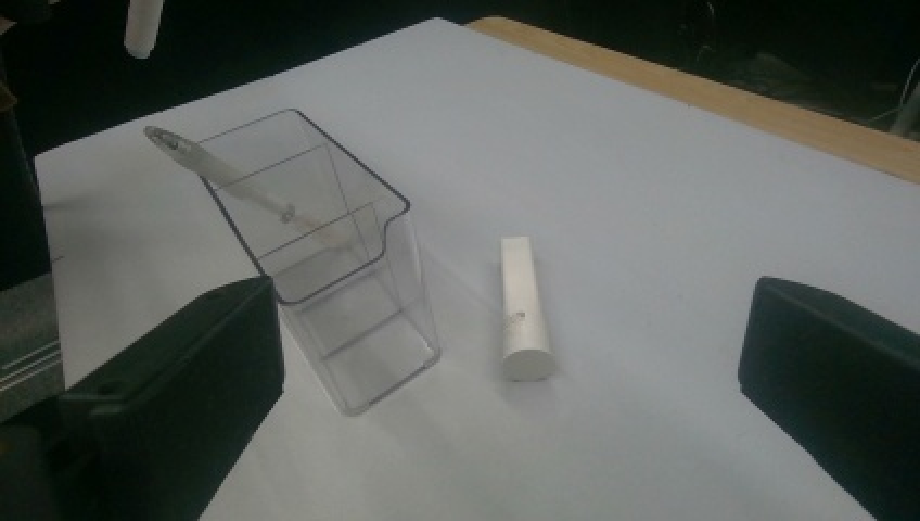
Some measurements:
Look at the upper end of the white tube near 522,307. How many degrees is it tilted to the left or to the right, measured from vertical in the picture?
8° left
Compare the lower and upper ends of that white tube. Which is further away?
upper
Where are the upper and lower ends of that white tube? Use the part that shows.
512,238 and 532,379
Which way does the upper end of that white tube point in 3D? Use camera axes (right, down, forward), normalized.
[-0.01, -0.67, 0.74]
